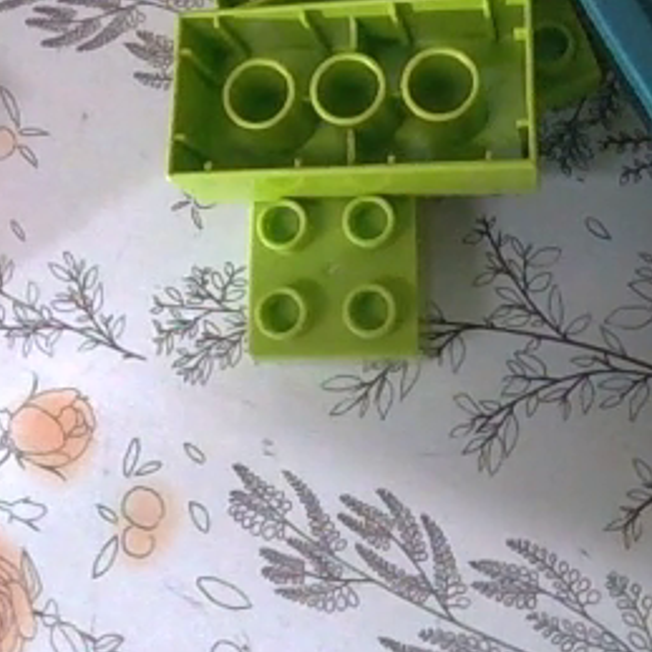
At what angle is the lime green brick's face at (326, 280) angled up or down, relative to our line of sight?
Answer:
8 degrees up
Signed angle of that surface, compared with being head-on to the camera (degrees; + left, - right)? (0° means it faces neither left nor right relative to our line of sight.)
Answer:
11
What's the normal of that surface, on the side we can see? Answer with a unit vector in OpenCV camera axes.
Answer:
[-0.20, -0.10, -0.98]
